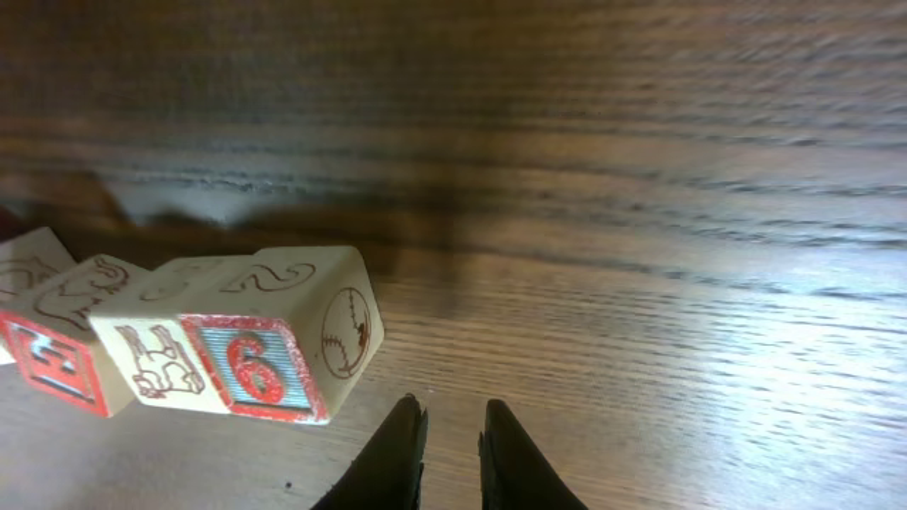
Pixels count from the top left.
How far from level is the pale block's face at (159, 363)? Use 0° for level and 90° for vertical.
2°

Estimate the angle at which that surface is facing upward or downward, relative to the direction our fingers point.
downward by 3°

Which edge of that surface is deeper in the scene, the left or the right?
the left edge

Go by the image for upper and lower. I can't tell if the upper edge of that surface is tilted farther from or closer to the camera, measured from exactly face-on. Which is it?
closer to the camera

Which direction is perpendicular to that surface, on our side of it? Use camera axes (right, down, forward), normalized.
x=-0.27, y=0.44, z=-0.86

